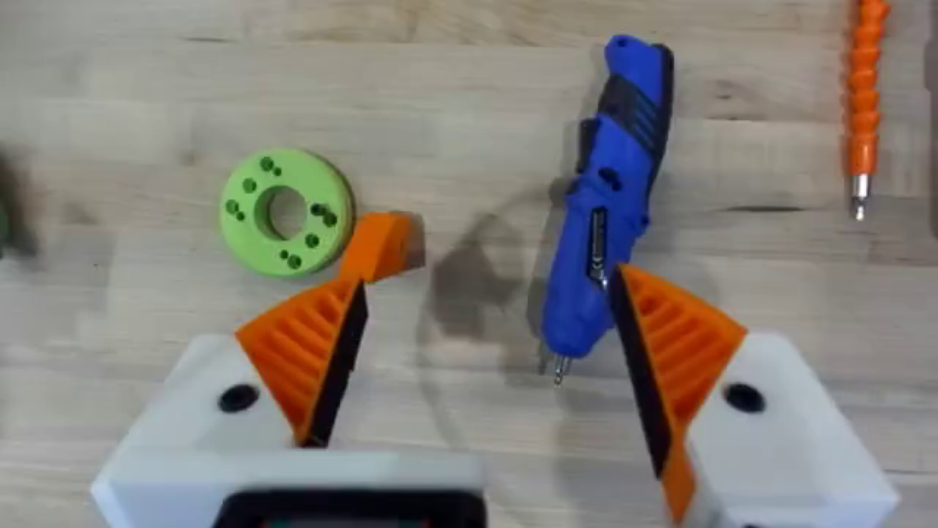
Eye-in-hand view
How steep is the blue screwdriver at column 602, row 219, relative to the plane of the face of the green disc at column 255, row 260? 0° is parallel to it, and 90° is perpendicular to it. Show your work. Ends: upper column 658, row 41; lower column 551, row 383
Axis, lower to upper (right, down, forward): [0.30, -0.95, -0.03]
Other normal: [-0.09, 0.06, -0.99]
Result: 3°.
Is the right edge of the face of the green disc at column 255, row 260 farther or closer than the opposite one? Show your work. Normal (right, down, forward): [-0.09, 0.06, -0.99]
Result: Closer.
